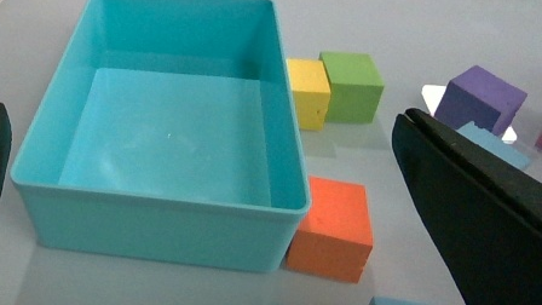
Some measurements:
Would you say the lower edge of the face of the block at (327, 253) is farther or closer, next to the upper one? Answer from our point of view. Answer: Farther.
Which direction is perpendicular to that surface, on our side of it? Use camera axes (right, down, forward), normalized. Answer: [-0.04, 0.74, -0.68]
